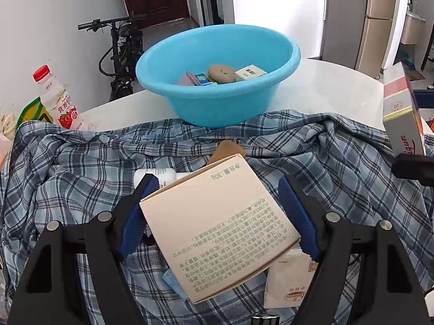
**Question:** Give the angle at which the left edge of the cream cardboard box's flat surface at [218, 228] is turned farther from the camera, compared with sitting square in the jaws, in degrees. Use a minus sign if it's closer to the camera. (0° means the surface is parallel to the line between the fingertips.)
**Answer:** -2

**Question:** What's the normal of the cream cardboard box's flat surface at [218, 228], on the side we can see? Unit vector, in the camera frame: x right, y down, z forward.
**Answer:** [0.04, -0.44, -0.90]

